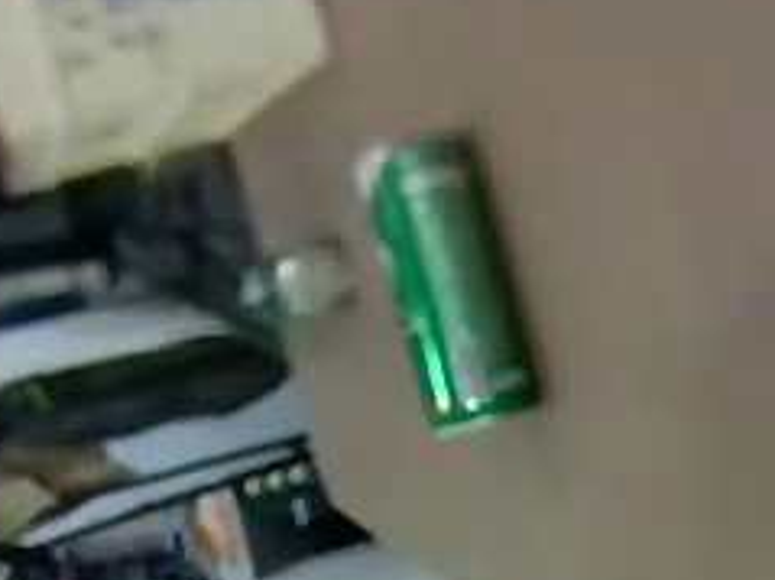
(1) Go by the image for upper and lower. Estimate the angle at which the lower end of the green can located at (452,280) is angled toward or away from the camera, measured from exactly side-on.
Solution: Toward by 1°
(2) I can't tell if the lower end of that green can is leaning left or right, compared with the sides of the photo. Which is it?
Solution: Right
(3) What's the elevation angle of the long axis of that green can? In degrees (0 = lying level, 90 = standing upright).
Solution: 1°
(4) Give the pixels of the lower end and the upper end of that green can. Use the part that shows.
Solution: (486,423) and (414,138)
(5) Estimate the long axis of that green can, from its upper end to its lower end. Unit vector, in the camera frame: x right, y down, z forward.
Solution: (0.24, 0.97, -0.03)
